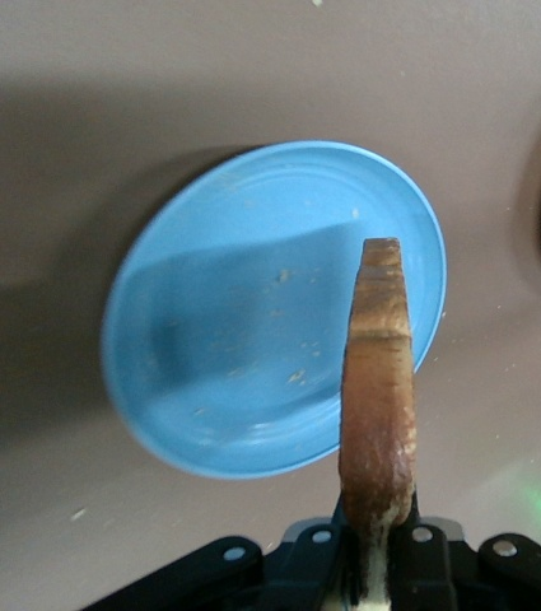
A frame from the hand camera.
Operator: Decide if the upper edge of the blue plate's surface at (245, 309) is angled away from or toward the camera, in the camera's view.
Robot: Toward
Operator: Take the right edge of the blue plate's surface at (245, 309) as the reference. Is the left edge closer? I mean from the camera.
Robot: Yes
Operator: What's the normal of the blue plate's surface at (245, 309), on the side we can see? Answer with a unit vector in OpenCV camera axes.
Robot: [0.44, 0.35, -0.83]
